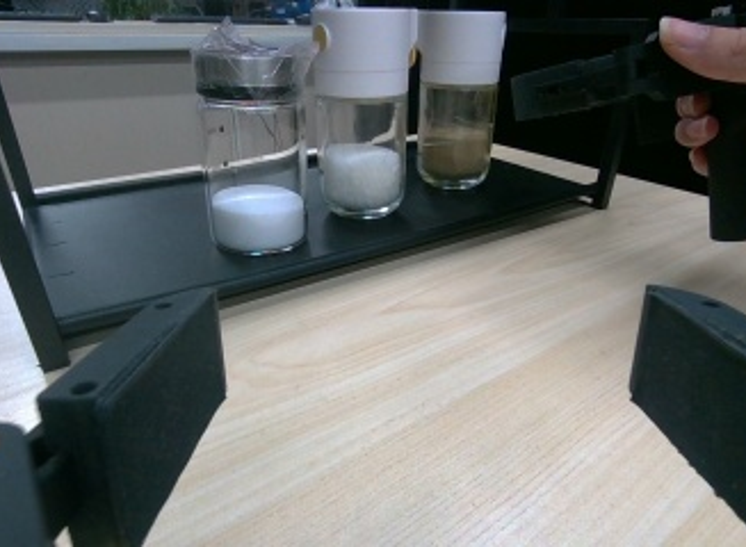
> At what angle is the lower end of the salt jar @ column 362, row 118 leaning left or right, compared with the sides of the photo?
0°.
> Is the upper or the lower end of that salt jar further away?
Lower.
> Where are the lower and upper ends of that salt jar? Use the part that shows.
column 361, row 217 and column 362, row 8
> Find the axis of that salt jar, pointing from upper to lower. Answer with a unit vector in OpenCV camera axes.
[-0.01, 0.87, 0.50]
